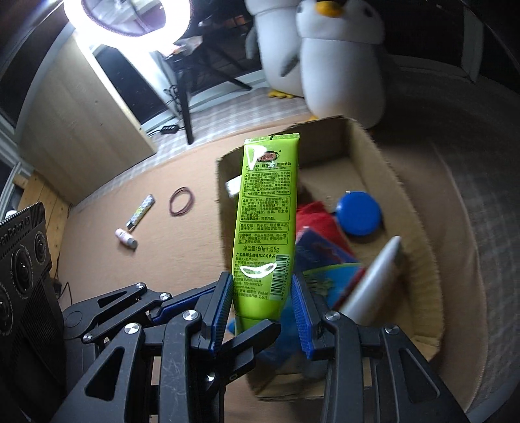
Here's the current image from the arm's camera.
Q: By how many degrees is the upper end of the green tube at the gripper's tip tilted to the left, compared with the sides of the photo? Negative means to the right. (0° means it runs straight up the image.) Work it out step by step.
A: Ends: upper x=274, y=131; lower x=256, y=336
Result: -5
